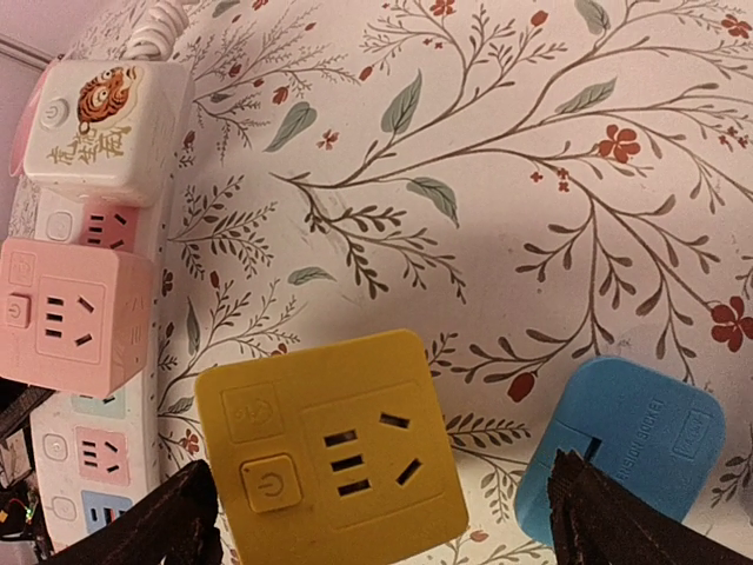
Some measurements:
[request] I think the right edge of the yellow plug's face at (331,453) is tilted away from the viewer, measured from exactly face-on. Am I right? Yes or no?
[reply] yes
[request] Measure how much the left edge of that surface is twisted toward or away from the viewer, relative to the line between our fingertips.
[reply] 16° toward the viewer
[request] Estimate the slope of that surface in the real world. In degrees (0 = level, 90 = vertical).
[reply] 42°
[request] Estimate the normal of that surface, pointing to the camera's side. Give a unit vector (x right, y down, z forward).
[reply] x=0.25, y=-0.29, z=-0.92
